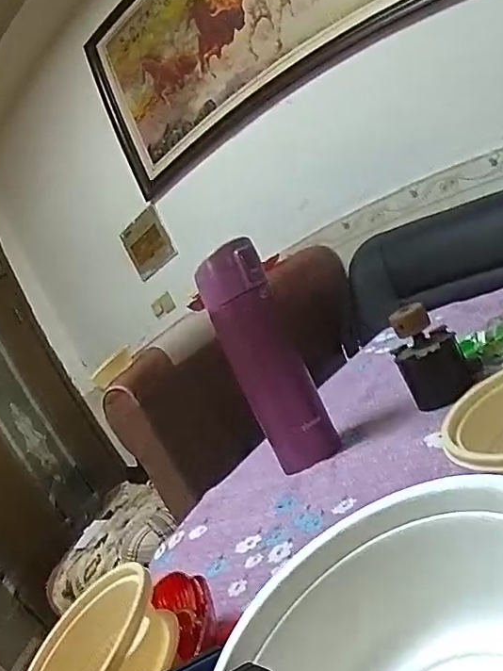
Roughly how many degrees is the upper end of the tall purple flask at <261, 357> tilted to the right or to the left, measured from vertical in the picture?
23° to the left
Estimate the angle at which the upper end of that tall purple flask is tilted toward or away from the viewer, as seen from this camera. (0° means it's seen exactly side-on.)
4° toward the viewer
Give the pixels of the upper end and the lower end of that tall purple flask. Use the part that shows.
<218, 247> and <311, 466>
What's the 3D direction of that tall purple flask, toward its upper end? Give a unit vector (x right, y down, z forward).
(-0.42, -0.91, -0.03)
